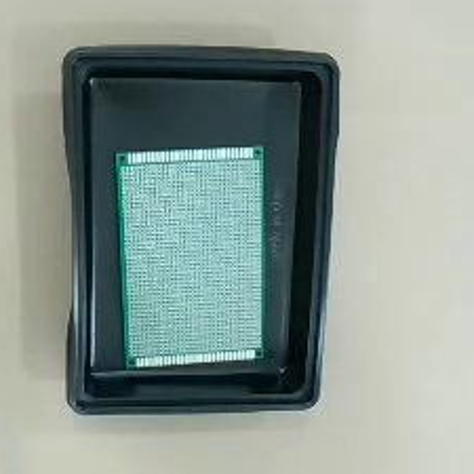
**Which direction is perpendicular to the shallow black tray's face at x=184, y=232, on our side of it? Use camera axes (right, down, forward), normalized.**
x=0.24, y=0.17, z=-0.96

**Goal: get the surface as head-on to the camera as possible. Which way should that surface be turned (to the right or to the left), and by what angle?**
turn it 10 degrees to the left

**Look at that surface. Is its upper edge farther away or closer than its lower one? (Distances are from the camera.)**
closer

